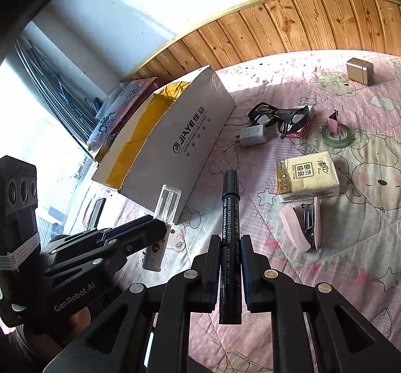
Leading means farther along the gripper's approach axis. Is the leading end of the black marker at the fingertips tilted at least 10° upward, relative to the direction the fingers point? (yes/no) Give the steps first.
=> Ends: upper (231,169); lower (230,324)
Axis, lower to upper (right, down, forward): [0.12, -0.71, 0.70]
Fingers: [0.16, -0.21, 0.96]
Result: yes
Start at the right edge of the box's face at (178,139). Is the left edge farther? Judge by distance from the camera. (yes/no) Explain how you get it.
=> Normal (right, down, forward): [0.73, 0.09, -0.68]
Result: no
